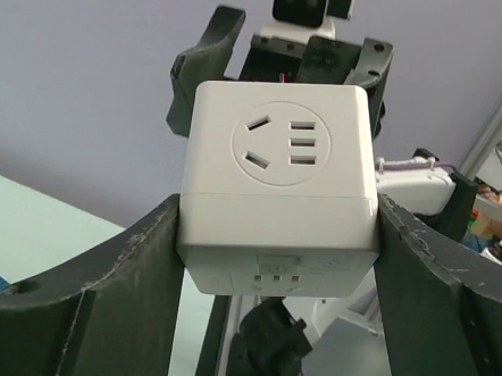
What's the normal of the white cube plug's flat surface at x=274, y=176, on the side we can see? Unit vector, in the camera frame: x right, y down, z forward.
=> x=0.00, y=-0.41, z=-0.91
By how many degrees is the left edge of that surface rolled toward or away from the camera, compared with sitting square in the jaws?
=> toward by 5 deg
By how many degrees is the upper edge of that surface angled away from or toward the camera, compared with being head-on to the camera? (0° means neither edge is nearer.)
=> away by 26 deg
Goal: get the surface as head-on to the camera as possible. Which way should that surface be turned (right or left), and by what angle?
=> turn it left by 3 deg
